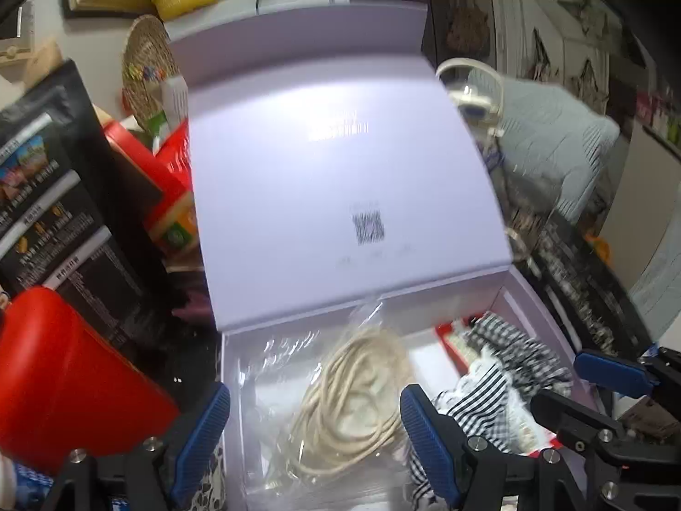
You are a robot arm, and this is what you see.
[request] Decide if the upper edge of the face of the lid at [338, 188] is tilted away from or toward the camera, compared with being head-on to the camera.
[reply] away
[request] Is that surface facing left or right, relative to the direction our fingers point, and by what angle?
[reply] left by 2°
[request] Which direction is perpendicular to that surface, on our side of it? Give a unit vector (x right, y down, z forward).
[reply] (0.08, -0.17, -0.98)
